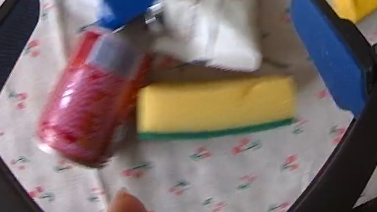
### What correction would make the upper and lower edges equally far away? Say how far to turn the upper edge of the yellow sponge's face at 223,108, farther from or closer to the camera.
turn it farther from the camera by 1°

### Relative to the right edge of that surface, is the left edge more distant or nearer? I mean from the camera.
nearer

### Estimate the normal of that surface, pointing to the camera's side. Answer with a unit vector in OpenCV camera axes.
(0.09, 0.00, -1.00)

